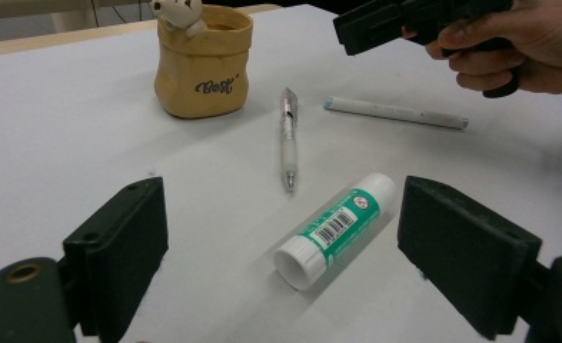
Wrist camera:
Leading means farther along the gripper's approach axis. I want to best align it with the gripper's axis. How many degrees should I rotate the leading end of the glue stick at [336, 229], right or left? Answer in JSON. {"turn": "left", "degrees": 47}
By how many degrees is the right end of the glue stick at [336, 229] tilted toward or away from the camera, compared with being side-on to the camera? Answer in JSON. {"direction": "away", "degrees": 42}
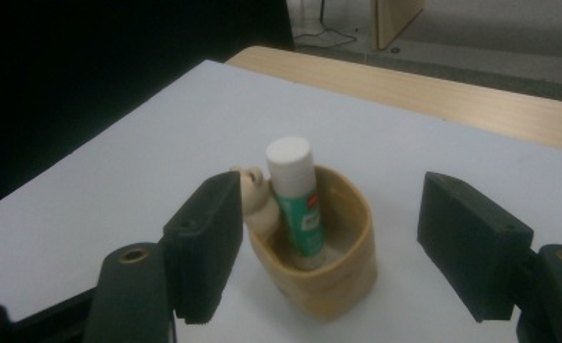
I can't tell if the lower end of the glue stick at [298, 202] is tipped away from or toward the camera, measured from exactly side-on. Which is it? away
